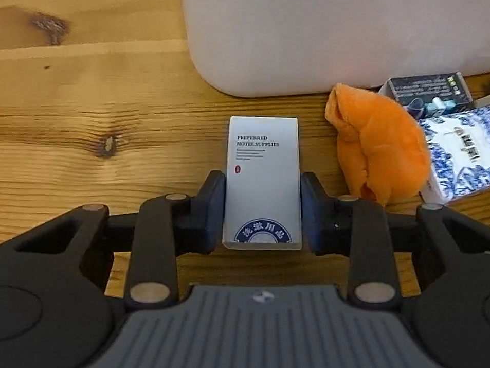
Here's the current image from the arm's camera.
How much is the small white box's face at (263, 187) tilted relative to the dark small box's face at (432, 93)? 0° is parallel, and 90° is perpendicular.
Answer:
6 degrees
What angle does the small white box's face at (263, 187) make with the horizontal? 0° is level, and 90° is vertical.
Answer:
4 degrees
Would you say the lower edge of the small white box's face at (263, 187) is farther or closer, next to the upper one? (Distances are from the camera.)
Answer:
Closer
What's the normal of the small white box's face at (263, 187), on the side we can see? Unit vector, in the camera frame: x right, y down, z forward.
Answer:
[-0.02, -0.43, -0.90]
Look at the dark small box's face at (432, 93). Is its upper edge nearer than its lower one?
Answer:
No
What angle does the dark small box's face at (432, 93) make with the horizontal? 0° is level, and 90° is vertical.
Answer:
2 degrees
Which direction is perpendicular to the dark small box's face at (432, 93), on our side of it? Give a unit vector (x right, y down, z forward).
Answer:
[0.06, -0.37, -0.93]
